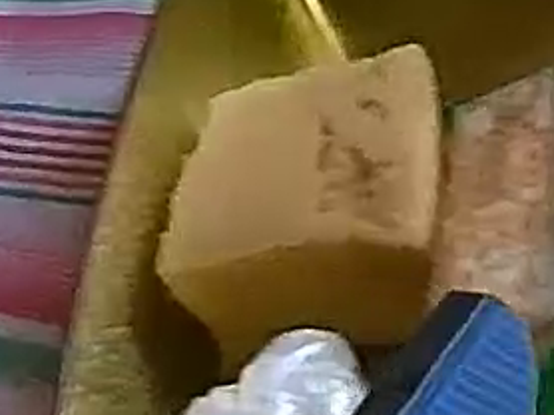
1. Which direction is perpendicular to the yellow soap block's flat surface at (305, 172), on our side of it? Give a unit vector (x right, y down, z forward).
x=-0.33, y=-0.73, z=-0.60
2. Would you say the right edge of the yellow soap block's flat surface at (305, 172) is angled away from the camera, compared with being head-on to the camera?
nope
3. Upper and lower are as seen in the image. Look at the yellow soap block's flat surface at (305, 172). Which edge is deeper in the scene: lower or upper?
the upper edge
